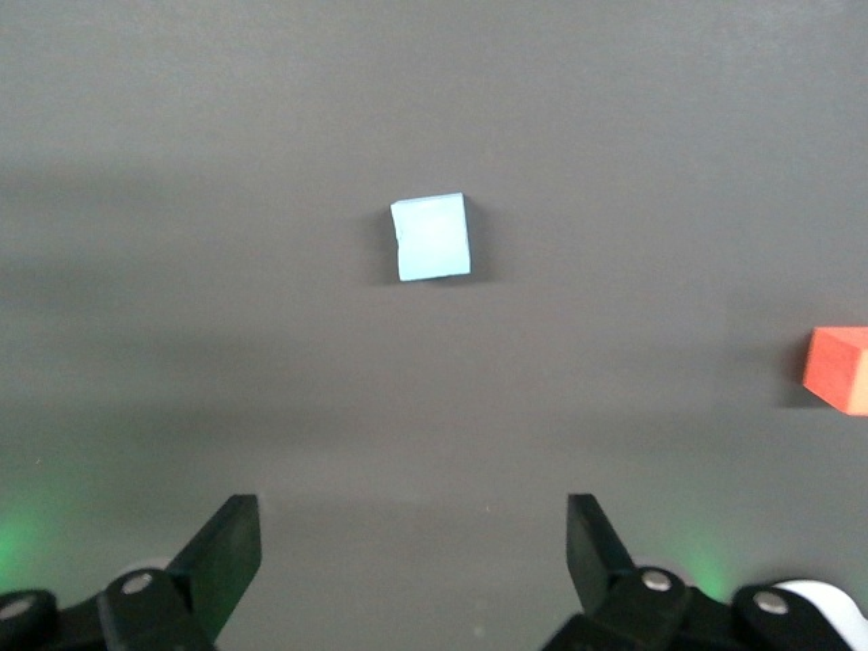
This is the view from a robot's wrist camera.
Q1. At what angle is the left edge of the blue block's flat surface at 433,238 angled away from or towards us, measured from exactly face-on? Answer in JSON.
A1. {"direction": "away", "degrees": 3}

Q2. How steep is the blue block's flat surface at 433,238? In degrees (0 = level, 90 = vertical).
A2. 3 deg

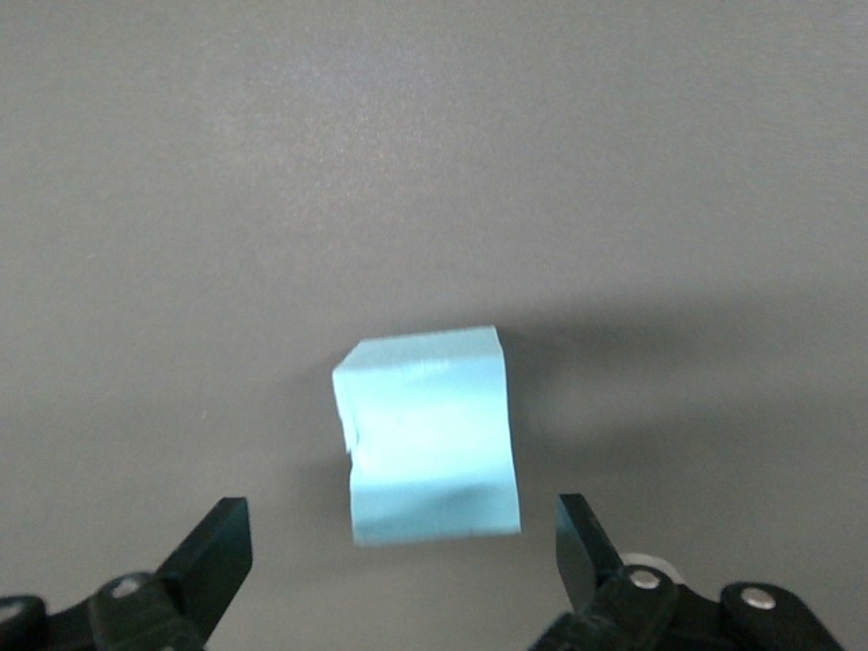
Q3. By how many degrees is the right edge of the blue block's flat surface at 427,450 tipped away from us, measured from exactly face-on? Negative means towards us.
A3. -5

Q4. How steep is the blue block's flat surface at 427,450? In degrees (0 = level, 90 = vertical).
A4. 4 deg

